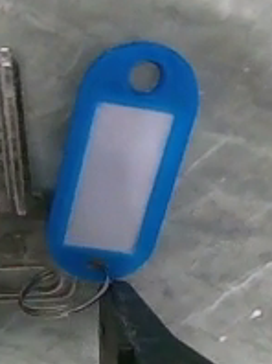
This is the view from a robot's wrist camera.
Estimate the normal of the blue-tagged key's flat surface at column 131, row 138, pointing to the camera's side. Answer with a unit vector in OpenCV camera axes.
[0.13, 0.47, -0.88]

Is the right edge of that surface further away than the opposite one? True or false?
True.

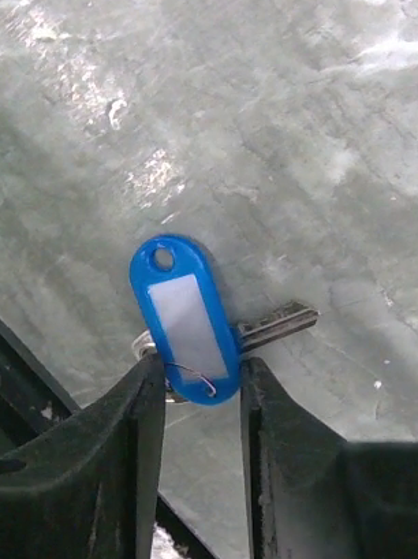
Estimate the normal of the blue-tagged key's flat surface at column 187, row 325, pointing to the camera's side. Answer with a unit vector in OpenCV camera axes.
[-0.19, 0.36, -0.91]

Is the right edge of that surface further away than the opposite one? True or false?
False.

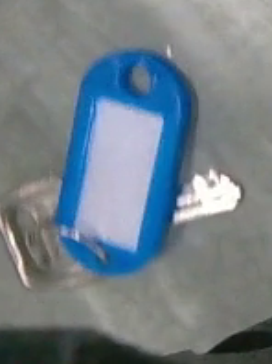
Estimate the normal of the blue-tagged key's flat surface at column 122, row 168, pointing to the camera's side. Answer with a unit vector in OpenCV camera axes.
[-0.51, 0.29, -0.81]

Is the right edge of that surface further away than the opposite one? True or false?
False.

